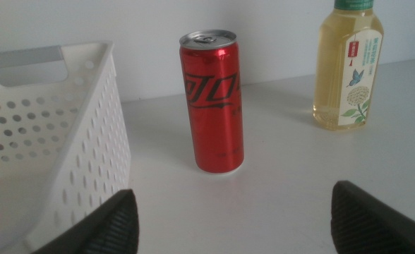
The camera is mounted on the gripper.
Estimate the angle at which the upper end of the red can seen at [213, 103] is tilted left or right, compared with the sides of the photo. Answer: Left by 5°.
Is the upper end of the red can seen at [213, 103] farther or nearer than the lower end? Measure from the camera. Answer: Nearer.
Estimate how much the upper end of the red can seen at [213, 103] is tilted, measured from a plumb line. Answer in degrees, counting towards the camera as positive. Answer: 3
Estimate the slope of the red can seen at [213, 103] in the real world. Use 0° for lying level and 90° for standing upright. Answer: 87°.
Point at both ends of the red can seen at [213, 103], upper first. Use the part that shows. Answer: [207, 30] and [220, 173]
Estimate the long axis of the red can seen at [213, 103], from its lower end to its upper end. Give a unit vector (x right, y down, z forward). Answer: (-0.09, -0.83, -0.55)
